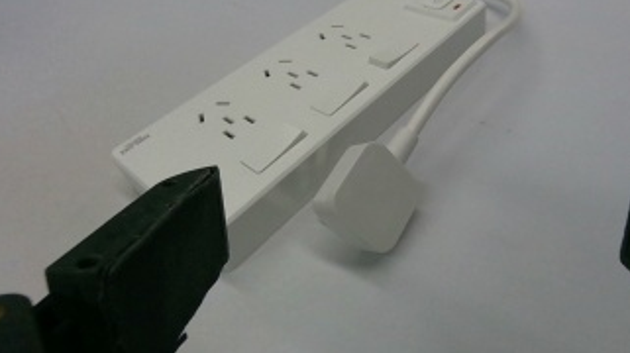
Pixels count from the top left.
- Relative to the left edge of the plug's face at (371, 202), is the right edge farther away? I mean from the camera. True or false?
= True
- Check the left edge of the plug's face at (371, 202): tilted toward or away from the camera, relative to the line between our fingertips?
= Toward the camera
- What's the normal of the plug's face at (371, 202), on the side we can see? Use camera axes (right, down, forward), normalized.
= [0.49, 0.02, -0.87]
